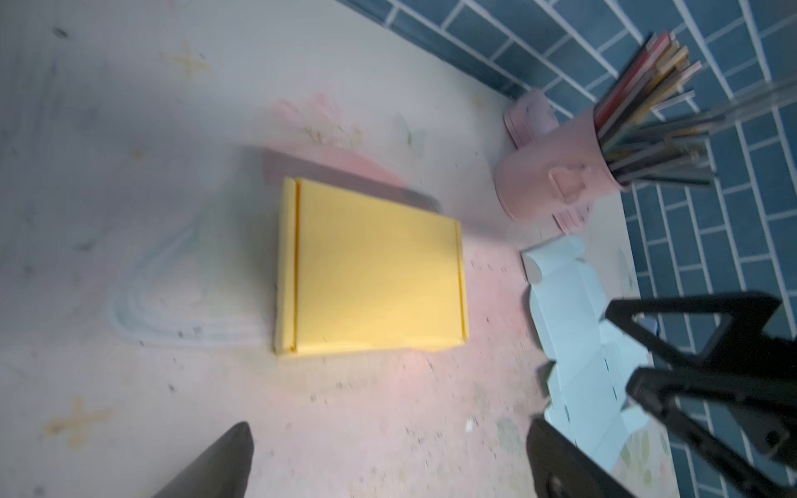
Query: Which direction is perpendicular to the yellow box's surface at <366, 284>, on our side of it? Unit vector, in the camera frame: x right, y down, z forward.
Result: (0.57, -0.24, -0.79)
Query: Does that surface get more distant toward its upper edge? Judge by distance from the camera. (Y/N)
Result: Y
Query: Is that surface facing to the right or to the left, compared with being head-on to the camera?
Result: To the right
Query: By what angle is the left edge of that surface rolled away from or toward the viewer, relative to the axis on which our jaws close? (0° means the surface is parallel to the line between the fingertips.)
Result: Toward the viewer by 32°
